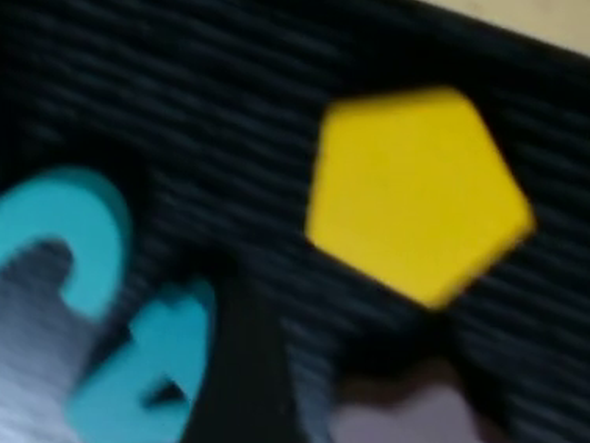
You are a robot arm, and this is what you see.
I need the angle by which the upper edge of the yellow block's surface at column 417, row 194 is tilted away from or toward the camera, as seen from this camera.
16 degrees toward the camera.

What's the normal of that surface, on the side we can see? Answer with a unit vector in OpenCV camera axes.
x=-0.07, y=0.30, z=-0.95

